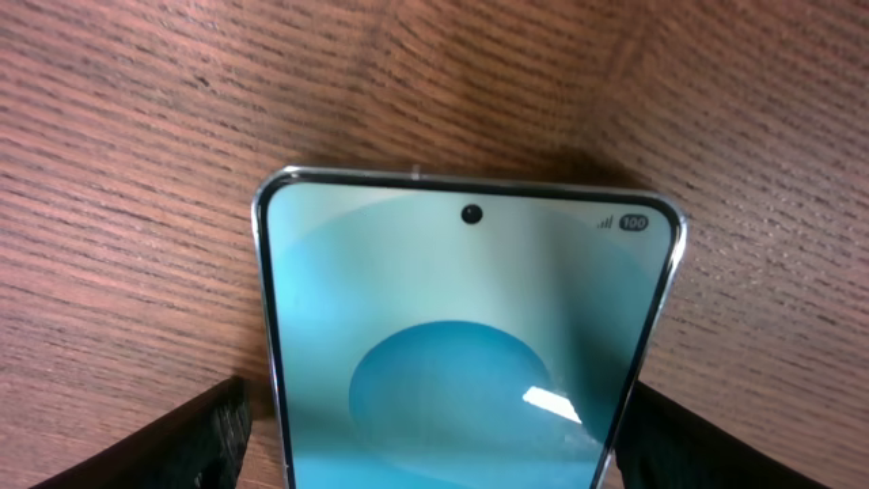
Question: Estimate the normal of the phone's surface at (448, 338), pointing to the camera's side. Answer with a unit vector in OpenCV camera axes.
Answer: [0.00, 0.39, -0.92]

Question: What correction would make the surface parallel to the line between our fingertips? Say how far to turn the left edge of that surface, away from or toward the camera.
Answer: 0 degrees

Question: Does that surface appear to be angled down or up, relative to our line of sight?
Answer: Down

